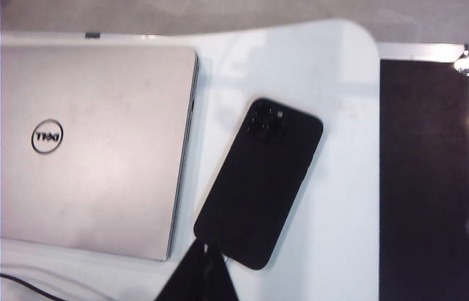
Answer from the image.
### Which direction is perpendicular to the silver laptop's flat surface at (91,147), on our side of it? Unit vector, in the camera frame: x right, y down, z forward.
[-0.19, -0.18, -0.97]

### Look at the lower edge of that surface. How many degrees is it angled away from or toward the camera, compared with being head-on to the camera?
Toward by 14°

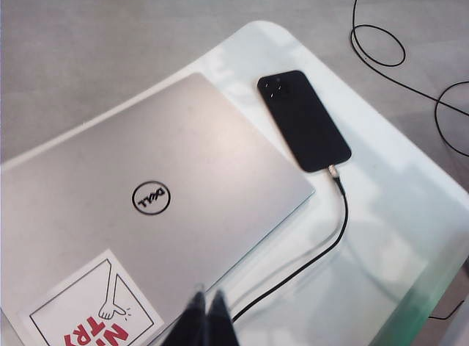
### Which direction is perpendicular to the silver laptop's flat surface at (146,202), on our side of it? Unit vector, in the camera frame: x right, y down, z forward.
[0.19, -0.44, -0.88]

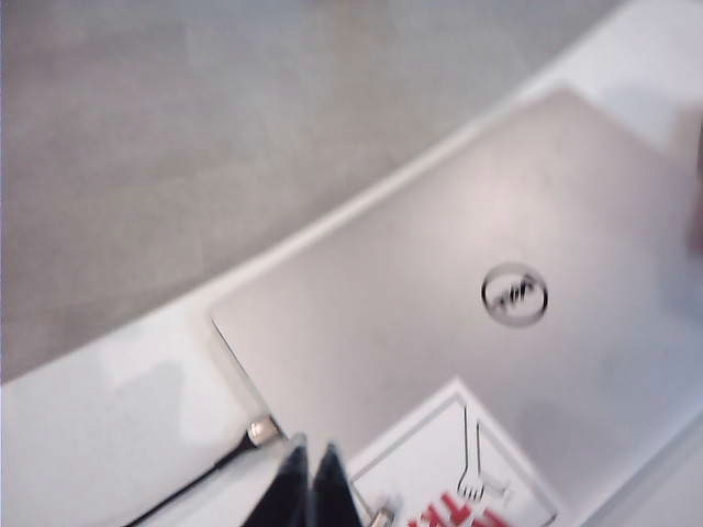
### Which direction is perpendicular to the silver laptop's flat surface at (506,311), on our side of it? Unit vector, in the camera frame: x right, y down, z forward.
[-0.08, -0.48, -0.87]

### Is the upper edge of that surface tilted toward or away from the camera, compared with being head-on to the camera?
Away

